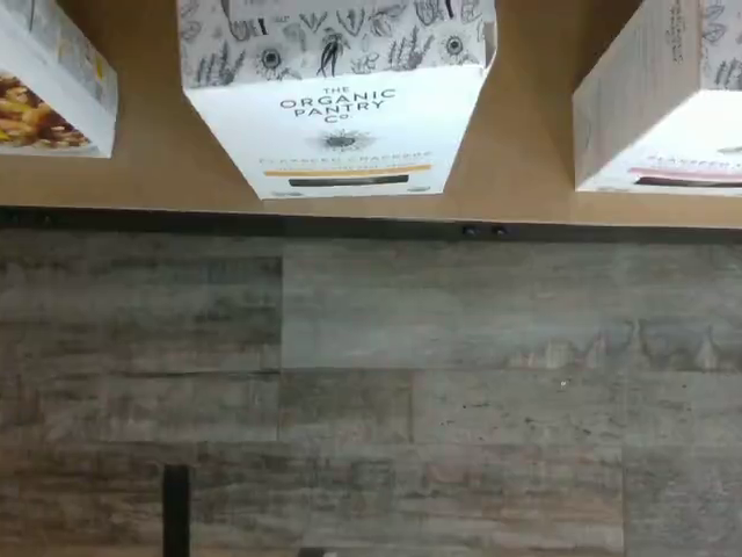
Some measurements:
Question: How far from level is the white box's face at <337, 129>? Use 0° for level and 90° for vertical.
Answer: 89 degrees.

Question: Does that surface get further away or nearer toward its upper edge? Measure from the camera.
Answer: Nearer.

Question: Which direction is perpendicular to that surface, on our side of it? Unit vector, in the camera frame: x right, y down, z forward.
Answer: [0.07, 0.99, -0.15]

